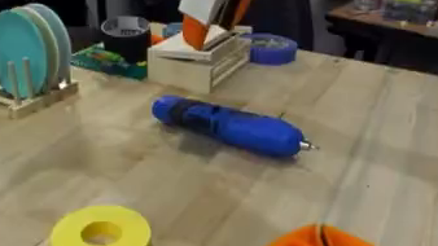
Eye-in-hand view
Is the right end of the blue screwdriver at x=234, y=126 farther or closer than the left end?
Closer.
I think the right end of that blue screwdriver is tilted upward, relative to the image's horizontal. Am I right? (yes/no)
No.
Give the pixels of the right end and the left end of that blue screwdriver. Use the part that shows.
x=316, y=149 and x=152, y=104
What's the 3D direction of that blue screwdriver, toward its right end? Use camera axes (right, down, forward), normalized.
x=0.87, y=0.24, z=-0.42
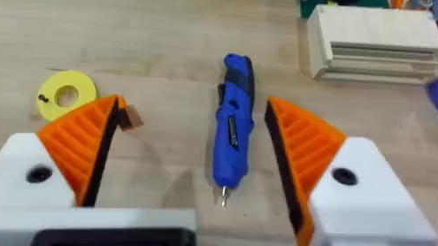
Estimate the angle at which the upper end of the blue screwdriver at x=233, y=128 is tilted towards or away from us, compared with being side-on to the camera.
Away from us by 21 degrees.
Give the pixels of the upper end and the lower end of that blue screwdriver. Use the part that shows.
x=239, y=54 and x=226, y=206
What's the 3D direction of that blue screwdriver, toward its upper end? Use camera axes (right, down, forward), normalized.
x=0.11, y=-0.93, z=0.35
